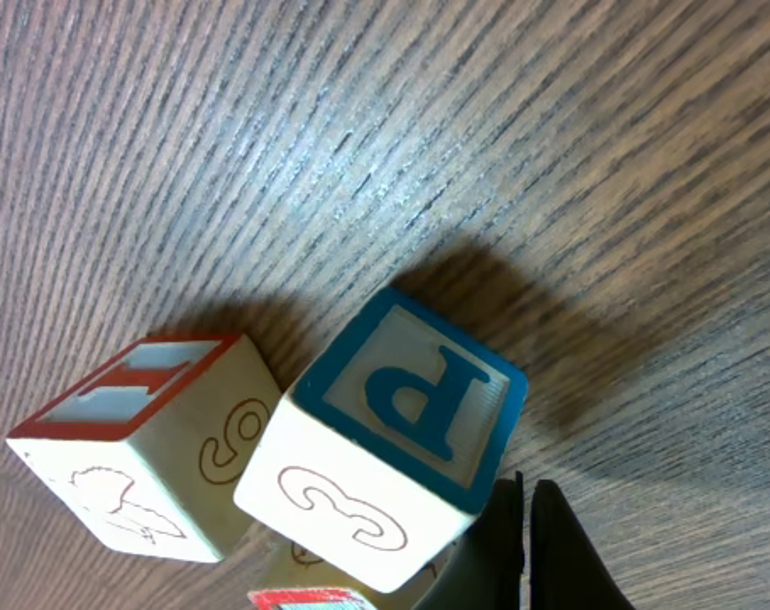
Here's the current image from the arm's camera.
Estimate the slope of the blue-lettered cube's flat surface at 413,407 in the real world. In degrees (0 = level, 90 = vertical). 81 degrees
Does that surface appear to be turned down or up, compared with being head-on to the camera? up
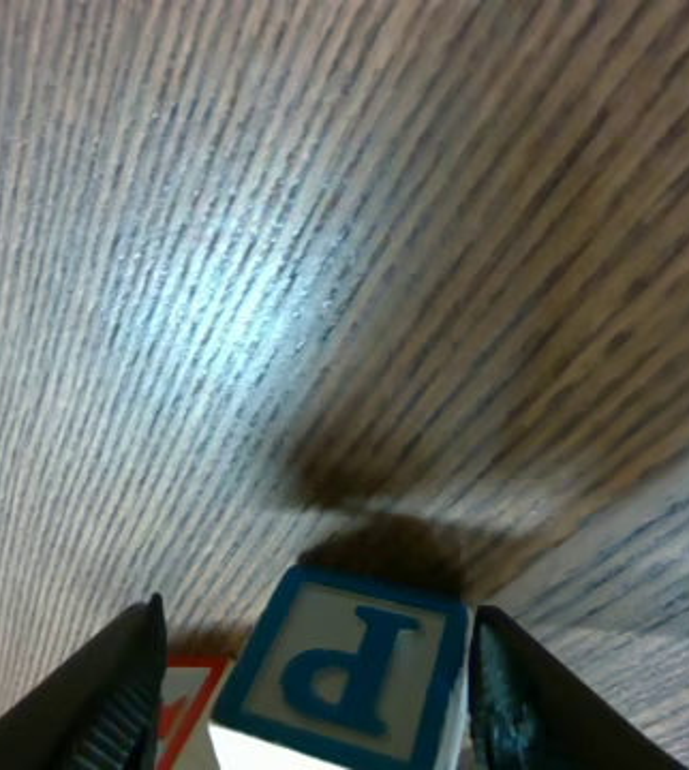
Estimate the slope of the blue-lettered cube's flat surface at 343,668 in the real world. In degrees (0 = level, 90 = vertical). 84 degrees
